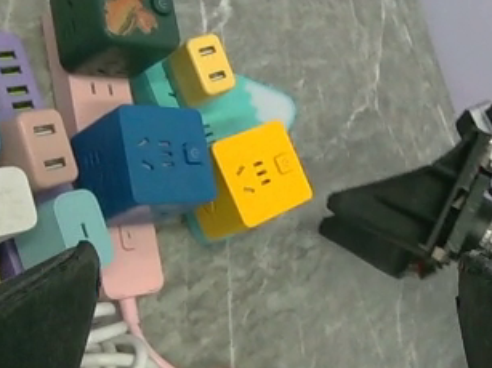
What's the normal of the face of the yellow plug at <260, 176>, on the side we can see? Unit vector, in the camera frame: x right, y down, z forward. (0.48, -0.19, -0.86)
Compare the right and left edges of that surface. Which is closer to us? Left
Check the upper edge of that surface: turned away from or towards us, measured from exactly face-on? Away
